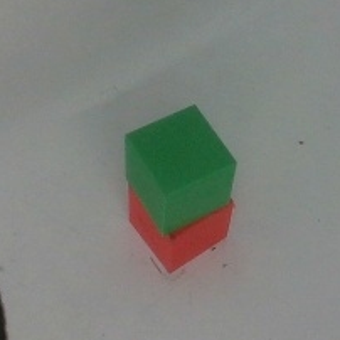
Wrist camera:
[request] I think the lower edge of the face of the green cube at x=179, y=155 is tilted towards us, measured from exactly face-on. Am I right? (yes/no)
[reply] yes
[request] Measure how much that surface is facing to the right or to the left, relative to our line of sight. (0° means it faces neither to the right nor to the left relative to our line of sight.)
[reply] right by 4 degrees
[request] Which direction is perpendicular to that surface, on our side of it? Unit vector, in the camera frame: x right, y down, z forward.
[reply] x=0.05, y=-0.50, z=-0.87
